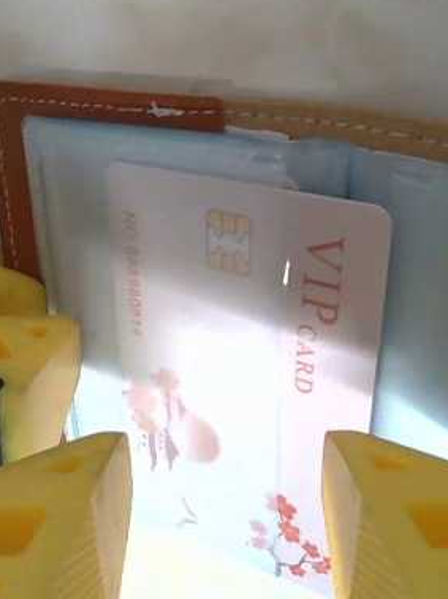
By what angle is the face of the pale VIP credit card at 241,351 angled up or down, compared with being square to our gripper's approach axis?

4° up

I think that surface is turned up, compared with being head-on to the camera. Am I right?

no

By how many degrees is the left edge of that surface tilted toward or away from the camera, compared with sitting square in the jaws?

29° away from the camera

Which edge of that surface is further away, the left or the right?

the left edge

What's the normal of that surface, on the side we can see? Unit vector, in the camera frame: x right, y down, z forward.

[-0.48, 0.42, -0.77]

